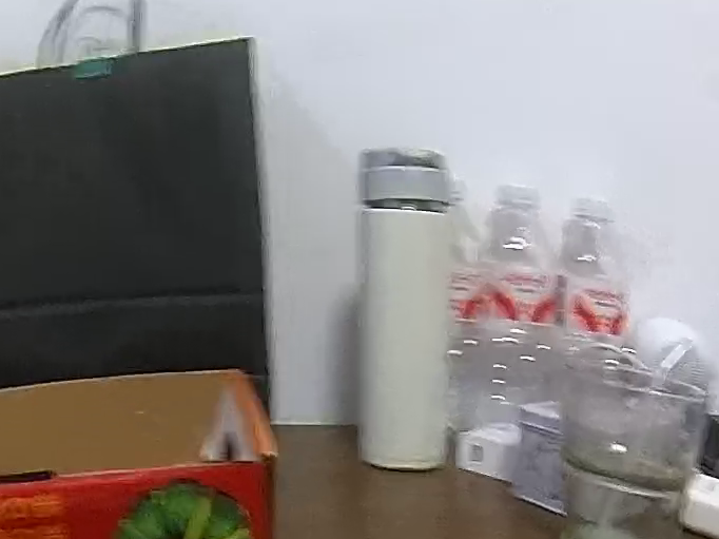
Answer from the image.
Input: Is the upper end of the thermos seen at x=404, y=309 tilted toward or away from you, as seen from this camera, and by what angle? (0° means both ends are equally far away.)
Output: 3 deg toward
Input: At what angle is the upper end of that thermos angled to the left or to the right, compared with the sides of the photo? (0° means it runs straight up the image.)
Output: 2 deg right
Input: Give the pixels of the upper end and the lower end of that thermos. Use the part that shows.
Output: x=406, y=148 and x=397, y=471
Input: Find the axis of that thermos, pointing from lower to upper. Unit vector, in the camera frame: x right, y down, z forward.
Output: (0.03, -1.00, 0.00)
